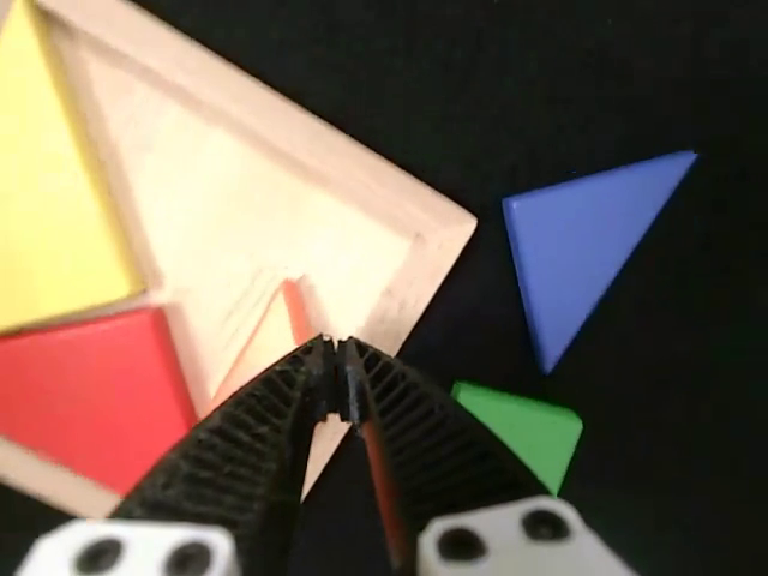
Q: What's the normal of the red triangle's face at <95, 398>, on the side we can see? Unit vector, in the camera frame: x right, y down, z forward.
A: [0.05, 0.22, -0.97]
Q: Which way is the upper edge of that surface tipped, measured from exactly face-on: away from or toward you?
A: Toward.
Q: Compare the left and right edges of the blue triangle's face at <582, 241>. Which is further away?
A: Right.
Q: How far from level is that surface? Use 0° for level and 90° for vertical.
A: 2°.
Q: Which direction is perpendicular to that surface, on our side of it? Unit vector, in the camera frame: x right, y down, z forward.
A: [0.12, 0.20, -0.97]
